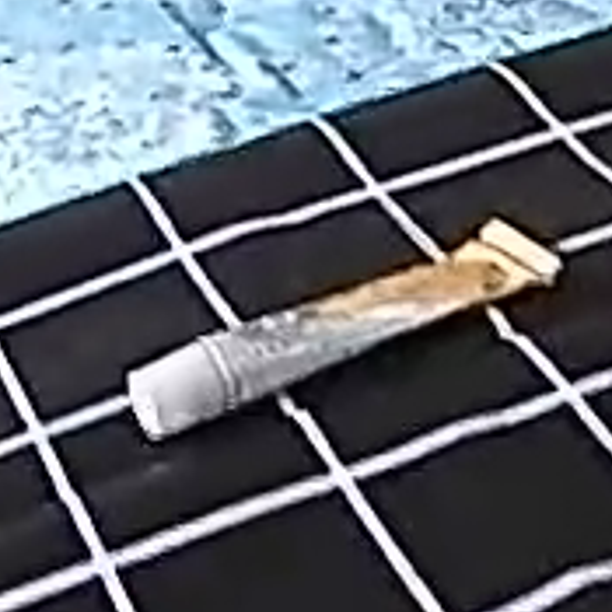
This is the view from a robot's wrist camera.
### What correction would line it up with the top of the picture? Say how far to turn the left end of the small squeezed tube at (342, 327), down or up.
Turn it up by 22°.

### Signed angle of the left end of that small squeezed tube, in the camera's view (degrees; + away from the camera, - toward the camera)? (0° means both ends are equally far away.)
-27

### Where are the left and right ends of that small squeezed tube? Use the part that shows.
(131, 412) and (554, 244)

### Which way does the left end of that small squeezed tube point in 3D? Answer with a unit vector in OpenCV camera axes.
x=-0.84, y=0.32, z=-0.43

